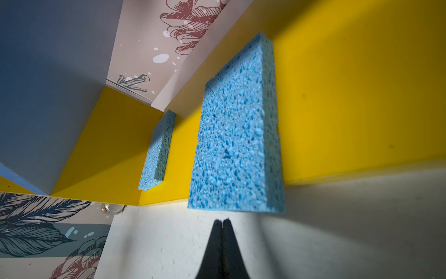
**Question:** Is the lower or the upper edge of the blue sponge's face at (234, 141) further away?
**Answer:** upper

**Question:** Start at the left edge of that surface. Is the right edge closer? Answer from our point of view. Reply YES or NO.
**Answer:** YES

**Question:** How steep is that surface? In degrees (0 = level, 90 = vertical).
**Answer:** 0 degrees

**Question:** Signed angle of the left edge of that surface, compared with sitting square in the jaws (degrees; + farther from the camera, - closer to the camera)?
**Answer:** 50

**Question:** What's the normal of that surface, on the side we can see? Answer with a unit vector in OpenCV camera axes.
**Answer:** (-0.76, -0.32, -0.56)

